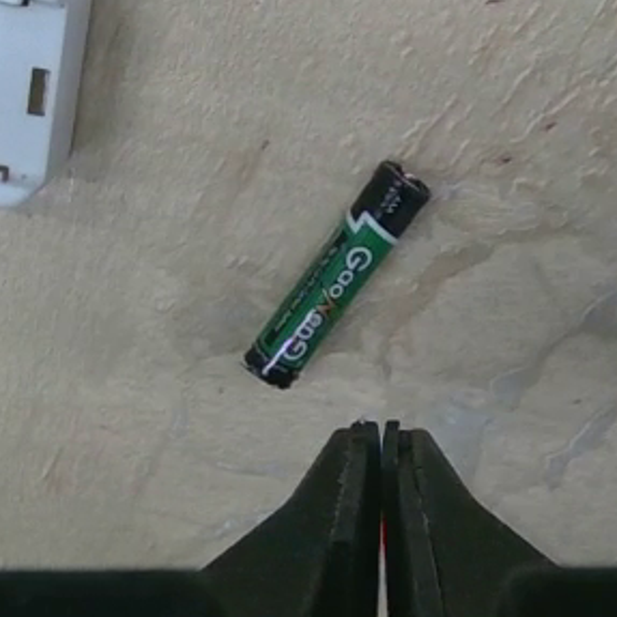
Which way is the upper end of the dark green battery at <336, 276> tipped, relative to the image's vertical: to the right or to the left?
to the right
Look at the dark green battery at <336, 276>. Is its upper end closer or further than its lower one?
closer
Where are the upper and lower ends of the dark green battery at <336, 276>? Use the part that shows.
<411, 173> and <261, 379>
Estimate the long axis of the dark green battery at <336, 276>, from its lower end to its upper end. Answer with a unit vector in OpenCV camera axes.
(0.56, -0.77, -0.31)
